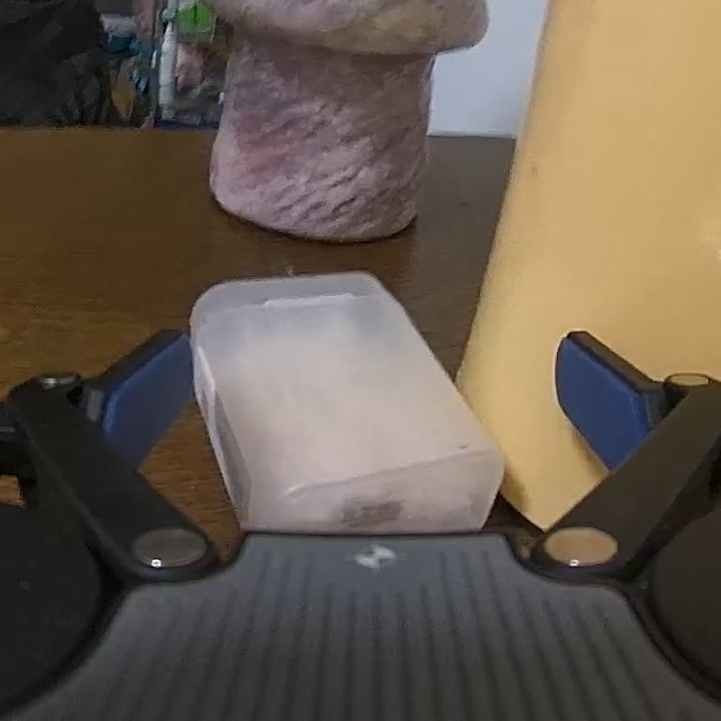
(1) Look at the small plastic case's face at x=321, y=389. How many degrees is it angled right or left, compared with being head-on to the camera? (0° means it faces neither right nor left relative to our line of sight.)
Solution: 2 deg right
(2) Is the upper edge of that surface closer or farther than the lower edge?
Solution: Farther
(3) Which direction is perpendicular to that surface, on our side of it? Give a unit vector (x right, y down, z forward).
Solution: (0.06, -0.72, -0.70)
